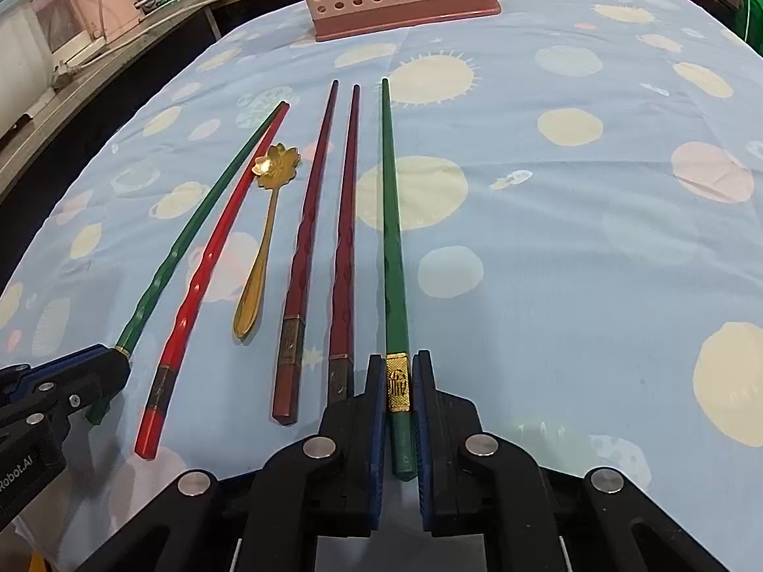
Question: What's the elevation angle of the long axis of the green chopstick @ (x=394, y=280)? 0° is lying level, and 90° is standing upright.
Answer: 2°.

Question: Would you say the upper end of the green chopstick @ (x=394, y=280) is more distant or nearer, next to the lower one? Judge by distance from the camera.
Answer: More distant.

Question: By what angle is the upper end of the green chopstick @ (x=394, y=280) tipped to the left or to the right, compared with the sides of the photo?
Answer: Left by 3°.

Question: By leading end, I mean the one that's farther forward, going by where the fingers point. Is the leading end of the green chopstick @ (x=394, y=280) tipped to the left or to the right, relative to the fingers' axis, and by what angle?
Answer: Left by 3°.

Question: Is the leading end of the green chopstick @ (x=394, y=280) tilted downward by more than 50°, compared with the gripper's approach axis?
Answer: No.

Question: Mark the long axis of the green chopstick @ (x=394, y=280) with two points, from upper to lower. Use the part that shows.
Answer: (x=385, y=78) and (x=404, y=480)

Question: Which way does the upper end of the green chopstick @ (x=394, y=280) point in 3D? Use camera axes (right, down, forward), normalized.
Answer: [-0.02, -0.79, 0.62]

